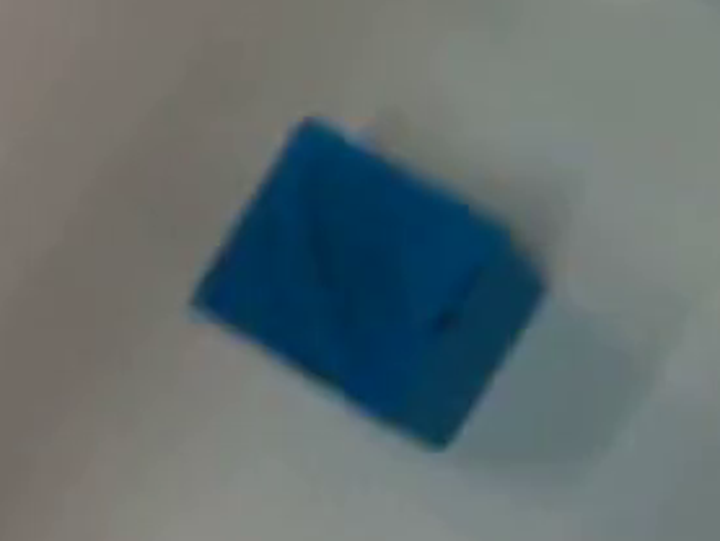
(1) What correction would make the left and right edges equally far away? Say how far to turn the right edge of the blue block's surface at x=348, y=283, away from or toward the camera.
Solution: Turn it 17 degrees away from the camera.
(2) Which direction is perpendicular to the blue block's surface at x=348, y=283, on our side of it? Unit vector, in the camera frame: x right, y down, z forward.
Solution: [-0.28, -0.20, -0.94]
